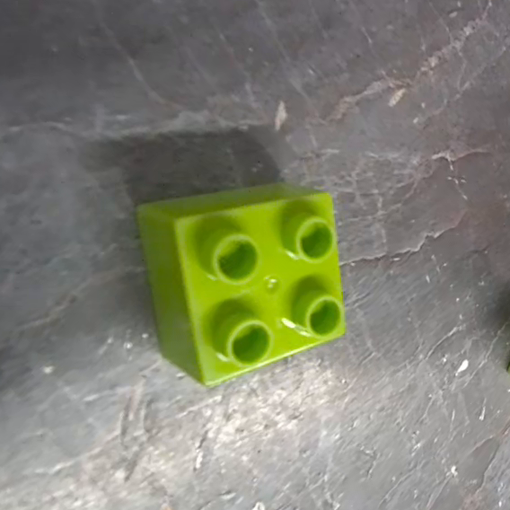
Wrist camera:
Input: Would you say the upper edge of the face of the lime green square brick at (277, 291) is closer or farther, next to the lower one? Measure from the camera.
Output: Closer
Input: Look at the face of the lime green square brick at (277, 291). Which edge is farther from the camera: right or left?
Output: The right edge
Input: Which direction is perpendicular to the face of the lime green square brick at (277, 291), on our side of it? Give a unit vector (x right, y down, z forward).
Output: (0.43, 0.16, -0.89)
